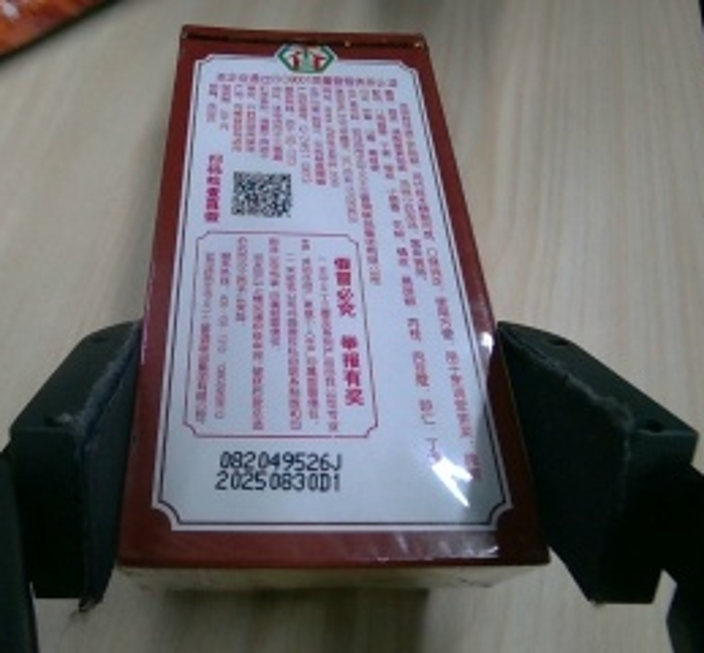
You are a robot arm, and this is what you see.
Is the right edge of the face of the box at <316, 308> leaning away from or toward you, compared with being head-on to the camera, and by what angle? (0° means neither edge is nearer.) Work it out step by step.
Normal (right, down, forward): x=0.17, y=-0.52, z=-0.84
Result: 8 degrees away from me
